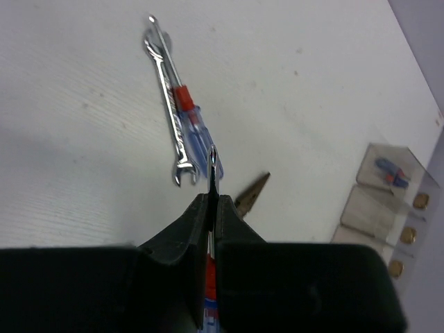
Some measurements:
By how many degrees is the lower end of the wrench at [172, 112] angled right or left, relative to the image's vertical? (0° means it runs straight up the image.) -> right by 14 degrees
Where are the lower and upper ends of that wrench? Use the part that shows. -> [189, 185] and [152, 30]
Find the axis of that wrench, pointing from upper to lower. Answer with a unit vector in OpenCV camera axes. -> [0.18, 0.93, 0.33]
